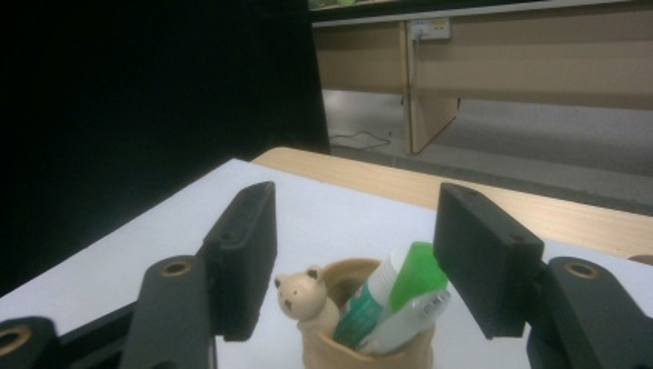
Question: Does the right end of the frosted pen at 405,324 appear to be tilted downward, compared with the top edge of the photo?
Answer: no

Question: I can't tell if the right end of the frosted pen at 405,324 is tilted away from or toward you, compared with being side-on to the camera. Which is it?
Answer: toward

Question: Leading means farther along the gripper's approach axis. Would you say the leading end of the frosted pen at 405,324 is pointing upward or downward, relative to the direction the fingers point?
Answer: down

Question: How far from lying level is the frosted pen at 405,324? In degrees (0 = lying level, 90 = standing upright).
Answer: 61 degrees

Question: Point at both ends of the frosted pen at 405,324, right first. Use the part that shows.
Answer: 448,293 and 361,355

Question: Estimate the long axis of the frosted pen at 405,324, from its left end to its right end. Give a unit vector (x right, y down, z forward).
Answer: x=0.20, y=-0.60, z=-0.77

